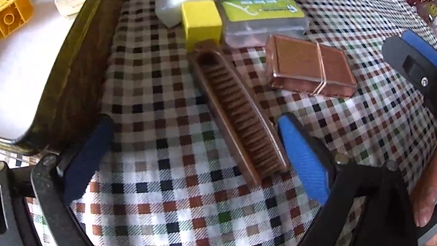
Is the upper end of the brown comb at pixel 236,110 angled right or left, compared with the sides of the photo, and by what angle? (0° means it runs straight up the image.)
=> left by 28 degrees
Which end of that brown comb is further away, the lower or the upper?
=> upper
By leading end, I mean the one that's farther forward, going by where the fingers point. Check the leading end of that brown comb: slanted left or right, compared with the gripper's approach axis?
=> left
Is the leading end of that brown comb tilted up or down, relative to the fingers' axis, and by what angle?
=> up by 37 degrees
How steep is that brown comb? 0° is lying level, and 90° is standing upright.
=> 1 degree
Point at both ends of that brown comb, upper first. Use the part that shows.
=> 199,42 and 272,178
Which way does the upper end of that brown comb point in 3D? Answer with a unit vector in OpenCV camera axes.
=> (-0.42, -0.87, 0.27)
